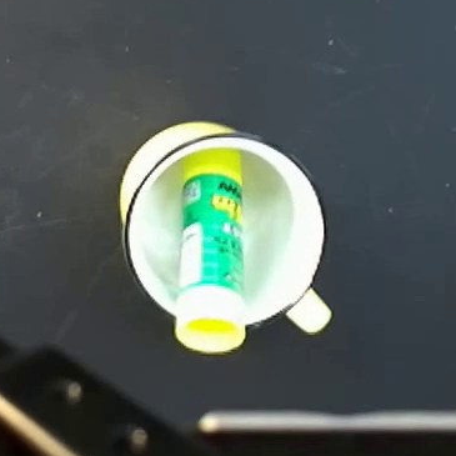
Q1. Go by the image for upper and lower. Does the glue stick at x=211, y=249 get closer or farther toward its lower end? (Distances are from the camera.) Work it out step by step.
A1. Ends: lower x=211, y=353; upper x=212, y=148
Axis, upper to lower (right, down, forward): (0.00, 0.79, -0.61)
Result: closer

